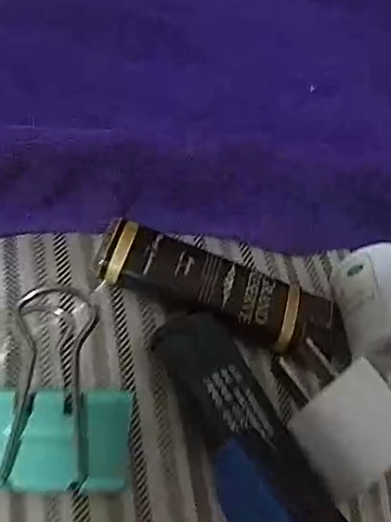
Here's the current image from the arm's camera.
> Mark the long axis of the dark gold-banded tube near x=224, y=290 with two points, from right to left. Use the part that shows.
x=346, y=338 and x=101, y=243
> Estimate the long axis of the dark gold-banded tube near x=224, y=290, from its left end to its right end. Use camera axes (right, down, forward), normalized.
(0.93, 0.35, 0.09)
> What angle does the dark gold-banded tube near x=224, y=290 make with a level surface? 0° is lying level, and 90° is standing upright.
0 deg
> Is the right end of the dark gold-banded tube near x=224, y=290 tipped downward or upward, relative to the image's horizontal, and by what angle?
21 deg down
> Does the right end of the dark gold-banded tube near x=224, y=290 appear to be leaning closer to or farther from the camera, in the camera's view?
farther
